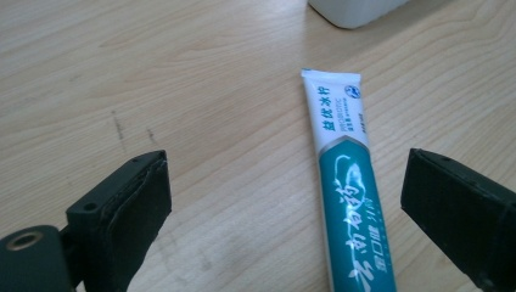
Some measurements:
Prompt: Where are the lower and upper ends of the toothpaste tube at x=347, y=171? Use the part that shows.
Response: x=365, y=291 and x=330, y=63

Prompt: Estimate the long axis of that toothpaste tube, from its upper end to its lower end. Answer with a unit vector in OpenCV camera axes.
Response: [-0.04, 0.85, -0.53]

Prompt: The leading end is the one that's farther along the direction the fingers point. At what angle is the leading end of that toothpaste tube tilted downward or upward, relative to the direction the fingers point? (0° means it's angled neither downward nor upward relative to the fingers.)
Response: 40° upward

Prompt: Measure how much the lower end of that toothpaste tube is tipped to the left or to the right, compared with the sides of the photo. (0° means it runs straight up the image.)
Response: 9° to the right

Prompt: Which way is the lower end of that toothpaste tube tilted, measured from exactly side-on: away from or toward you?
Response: toward me

